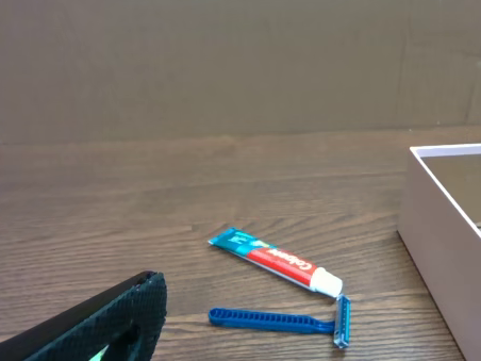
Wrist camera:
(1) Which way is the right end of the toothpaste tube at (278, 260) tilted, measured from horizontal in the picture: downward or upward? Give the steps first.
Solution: Ends: right (341, 290); left (214, 230)
Result: Downward
